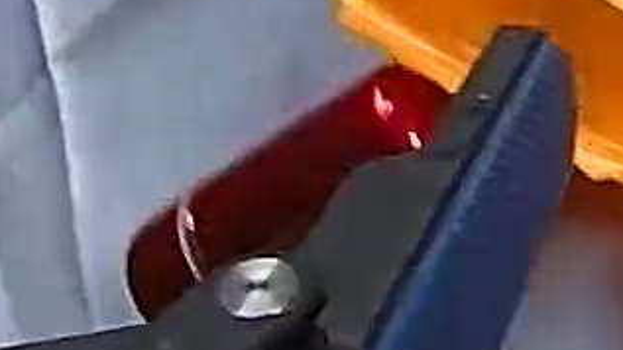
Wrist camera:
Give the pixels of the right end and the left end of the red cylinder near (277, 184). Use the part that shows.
(431, 74) and (125, 292)
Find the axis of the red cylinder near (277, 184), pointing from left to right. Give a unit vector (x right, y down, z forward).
[0.68, -0.48, -0.56]
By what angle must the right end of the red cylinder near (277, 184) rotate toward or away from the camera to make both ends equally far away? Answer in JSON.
{"turn": "away", "degrees": 37}
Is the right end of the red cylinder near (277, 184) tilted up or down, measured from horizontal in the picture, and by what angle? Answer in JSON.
{"direction": "up", "degrees": 36}
